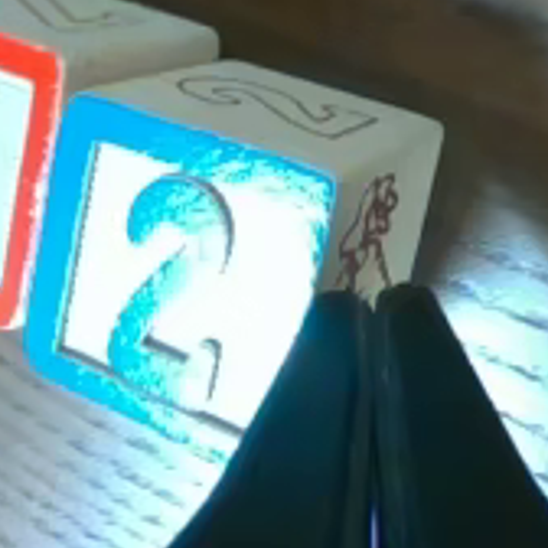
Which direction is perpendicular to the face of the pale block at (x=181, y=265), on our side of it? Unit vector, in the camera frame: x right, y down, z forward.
x=-0.45, y=0.27, z=-0.85
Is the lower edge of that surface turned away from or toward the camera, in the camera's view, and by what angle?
Away by 17°
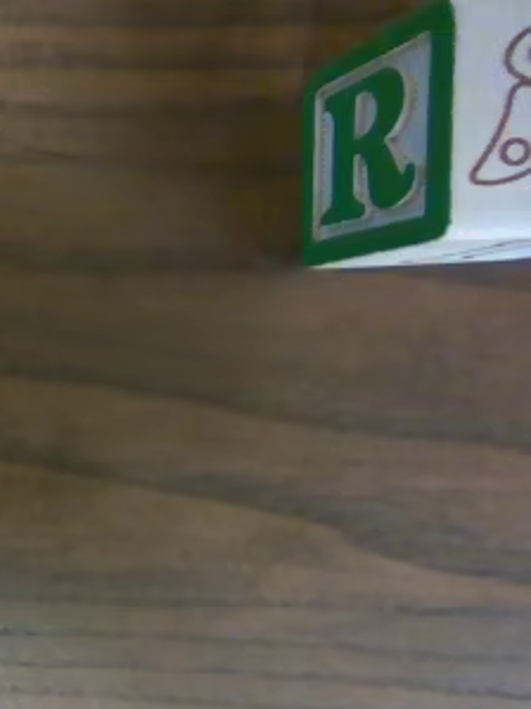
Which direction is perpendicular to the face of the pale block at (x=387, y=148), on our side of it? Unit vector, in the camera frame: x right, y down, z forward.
x=-0.88, y=0.02, z=-0.47
